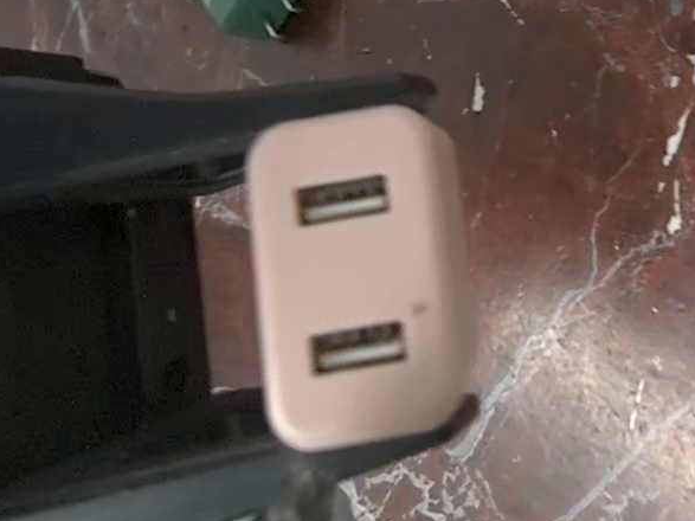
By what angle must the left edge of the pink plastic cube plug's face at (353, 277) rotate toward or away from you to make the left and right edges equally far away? Turn it 10 degrees toward me
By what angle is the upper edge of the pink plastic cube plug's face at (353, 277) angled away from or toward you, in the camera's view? 5 degrees toward
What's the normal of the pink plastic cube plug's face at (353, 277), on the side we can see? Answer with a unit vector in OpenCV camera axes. [-0.18, 0.06, -0.98]
